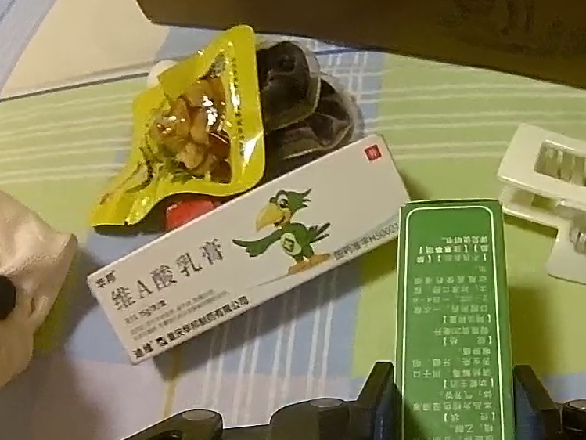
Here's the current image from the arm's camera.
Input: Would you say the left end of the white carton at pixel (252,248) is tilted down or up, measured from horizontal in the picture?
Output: Down
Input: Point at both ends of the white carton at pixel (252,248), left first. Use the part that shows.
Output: (107,324) and (400,174)
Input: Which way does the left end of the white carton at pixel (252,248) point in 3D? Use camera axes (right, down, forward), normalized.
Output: (-0.90, 0.44, 0.05)
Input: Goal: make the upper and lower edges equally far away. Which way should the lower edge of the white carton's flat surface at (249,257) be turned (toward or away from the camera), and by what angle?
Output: Turn it toward the camera by 9°
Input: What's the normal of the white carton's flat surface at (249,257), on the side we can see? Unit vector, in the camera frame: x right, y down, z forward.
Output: (-0.02, 0.09, -1.00)
